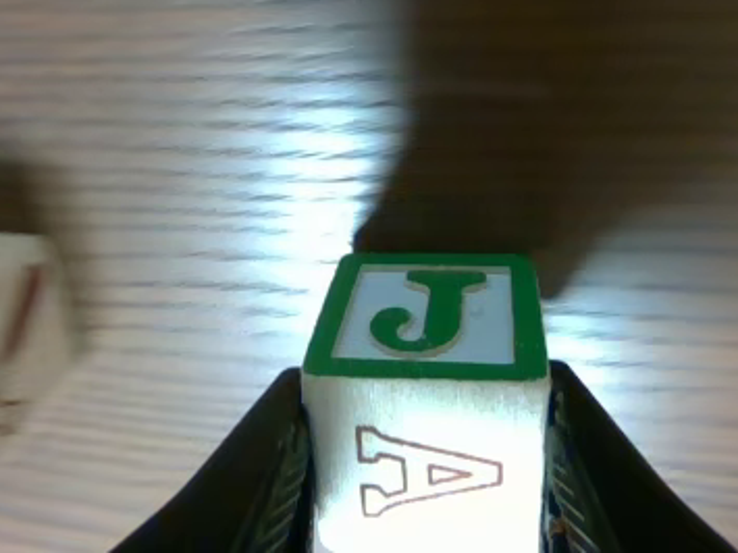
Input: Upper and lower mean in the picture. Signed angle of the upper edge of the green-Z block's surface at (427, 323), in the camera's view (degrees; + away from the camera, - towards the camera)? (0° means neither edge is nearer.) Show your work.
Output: Normal (right, down, forward): x=-0.06, y=-0.79, z=-0.62
Result: 48
